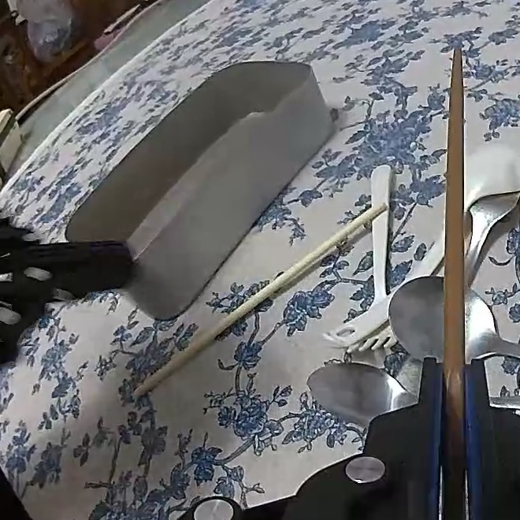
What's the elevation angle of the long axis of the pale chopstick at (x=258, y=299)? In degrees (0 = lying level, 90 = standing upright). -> 1 deg
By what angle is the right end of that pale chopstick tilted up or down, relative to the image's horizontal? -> 37 deg up
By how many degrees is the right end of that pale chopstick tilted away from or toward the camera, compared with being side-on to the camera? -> 5 deg toward
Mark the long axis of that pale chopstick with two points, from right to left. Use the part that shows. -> (x=386, y=205) and (x=134, y=396)
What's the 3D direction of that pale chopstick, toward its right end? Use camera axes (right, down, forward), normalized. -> (0.81, -0.58, -0.02)
